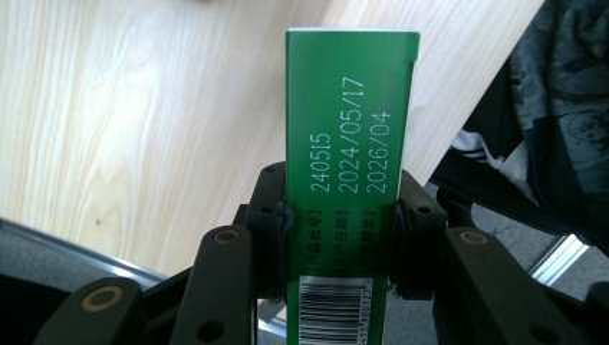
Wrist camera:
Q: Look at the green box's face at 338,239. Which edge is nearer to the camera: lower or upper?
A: The upper edge
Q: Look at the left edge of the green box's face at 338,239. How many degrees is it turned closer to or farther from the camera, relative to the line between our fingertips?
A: 2° farther from the camera
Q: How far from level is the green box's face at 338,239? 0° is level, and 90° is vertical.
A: 8°
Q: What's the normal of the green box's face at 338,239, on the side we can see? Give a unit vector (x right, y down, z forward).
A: [-0.04, 0.25, -0.97]
